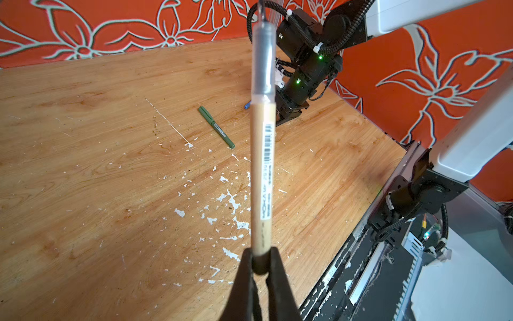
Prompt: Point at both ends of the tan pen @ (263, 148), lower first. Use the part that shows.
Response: (259, 274) and (268, 18)

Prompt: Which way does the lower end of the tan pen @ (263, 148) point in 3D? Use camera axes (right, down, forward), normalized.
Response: [-0.03, 0.98, 0.19]

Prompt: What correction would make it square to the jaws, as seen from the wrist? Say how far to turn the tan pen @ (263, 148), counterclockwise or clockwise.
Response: turn it counterclockwise by 2°

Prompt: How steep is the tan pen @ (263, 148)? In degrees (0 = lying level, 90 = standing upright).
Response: 45°

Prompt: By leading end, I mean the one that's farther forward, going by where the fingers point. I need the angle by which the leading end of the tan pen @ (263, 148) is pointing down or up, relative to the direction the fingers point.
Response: up by 73°

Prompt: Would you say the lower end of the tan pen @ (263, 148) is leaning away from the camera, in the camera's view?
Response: yes

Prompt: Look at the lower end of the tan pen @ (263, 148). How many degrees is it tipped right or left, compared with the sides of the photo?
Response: left by 2°

